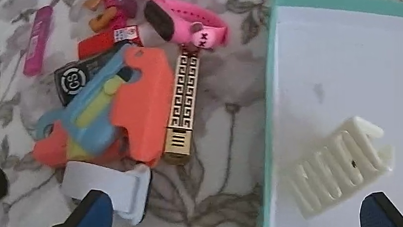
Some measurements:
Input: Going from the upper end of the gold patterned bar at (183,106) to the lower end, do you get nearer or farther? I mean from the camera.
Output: Nearer
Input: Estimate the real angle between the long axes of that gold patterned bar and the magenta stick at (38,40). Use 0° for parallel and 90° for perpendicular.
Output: 15°
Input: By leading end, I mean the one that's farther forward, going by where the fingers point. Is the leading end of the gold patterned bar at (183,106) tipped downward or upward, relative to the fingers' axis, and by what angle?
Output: 48° upward
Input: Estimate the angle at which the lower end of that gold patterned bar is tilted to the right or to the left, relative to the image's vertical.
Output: 7° to the left
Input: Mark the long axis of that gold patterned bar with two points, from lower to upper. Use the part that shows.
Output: (176,164) and (191,49)
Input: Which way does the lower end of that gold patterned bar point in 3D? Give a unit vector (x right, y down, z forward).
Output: (-0.09, 0.90, -0.42)
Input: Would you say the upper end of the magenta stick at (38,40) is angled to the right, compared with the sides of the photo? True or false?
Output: True
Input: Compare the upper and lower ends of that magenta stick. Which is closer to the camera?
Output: The lower end
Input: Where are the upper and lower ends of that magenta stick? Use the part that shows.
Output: (47,4) and (31,76)
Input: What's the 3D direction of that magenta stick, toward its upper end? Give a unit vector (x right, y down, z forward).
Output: (-0.17, -0.88, 0.44)
